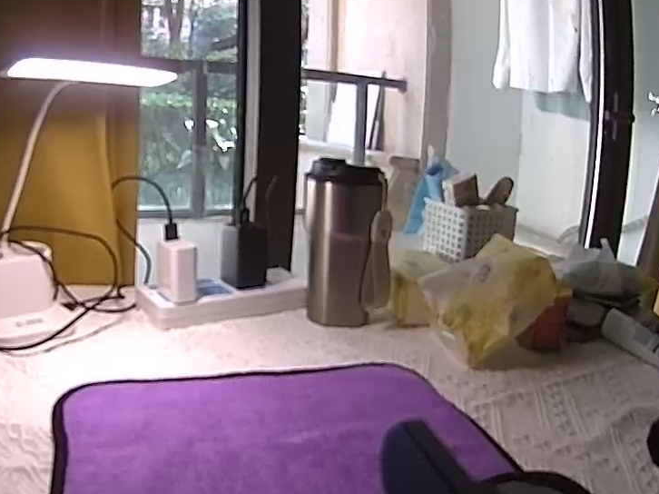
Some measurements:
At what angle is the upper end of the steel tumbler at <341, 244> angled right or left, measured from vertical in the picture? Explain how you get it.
Ends: upper <349, 161>; lower <331, 327>
Result: right by 6 deg
